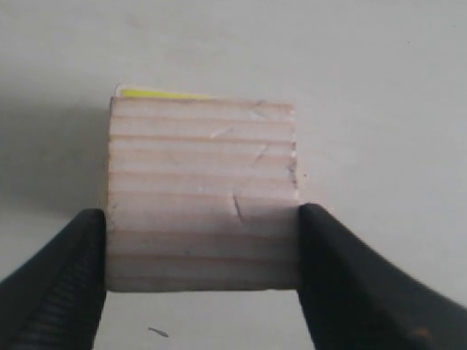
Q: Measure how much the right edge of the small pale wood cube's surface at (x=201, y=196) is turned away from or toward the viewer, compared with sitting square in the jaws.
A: 0 deg
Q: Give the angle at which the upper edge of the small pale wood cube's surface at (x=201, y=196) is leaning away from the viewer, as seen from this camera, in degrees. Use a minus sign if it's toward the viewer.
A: 4
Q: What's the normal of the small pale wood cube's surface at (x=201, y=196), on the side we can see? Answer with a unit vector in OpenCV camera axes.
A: [0.11, -0.11, -0.99]
